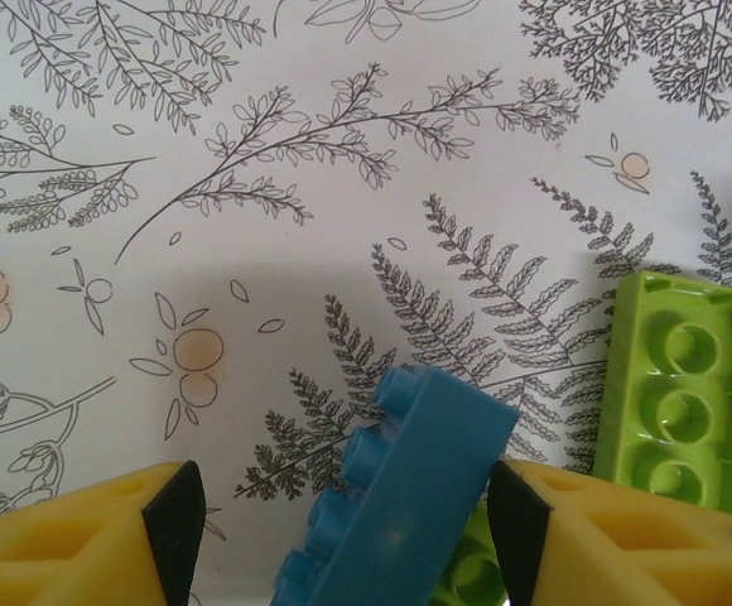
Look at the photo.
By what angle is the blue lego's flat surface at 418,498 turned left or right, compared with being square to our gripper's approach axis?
1° right

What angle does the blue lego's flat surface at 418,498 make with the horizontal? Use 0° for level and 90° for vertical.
3°

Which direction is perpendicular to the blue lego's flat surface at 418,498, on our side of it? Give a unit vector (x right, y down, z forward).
(0.06, -0.07, -1.00)

